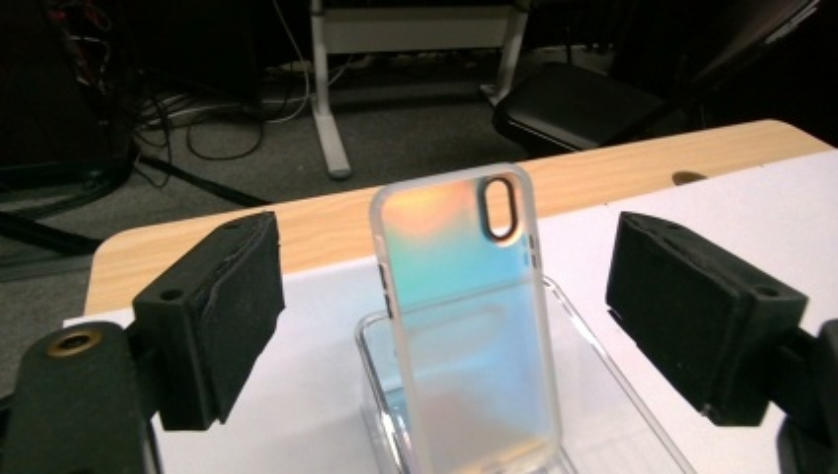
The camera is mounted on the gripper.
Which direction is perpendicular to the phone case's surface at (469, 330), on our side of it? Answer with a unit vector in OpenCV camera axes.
[0.34, 0.15, -0.93]
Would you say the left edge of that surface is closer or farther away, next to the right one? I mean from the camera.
closer
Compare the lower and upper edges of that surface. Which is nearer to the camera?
the upper edge
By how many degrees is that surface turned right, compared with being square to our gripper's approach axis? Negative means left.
20
